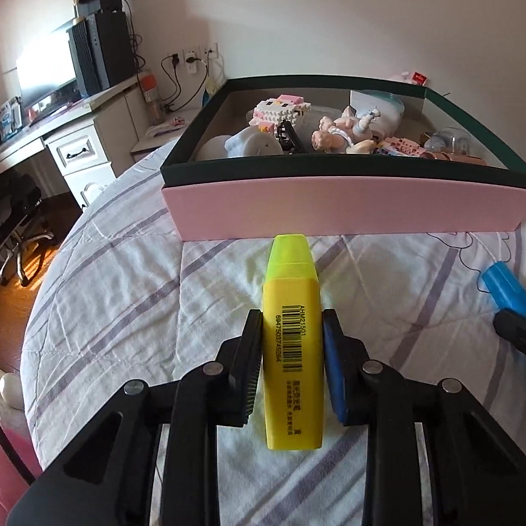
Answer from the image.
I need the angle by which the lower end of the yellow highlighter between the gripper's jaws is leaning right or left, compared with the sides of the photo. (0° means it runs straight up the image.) 1 deg right.
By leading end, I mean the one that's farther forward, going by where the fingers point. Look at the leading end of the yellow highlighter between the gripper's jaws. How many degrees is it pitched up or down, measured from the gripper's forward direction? 42 deg up.
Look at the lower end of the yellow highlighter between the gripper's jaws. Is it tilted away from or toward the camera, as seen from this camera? Toward.
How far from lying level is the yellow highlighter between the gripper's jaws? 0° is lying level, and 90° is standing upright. 9 deg.
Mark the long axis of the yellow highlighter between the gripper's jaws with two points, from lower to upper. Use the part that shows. [293, 449] and [291, 234]
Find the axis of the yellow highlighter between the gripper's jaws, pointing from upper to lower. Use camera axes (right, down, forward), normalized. x=-0.04, y=0.87, z=-0.49
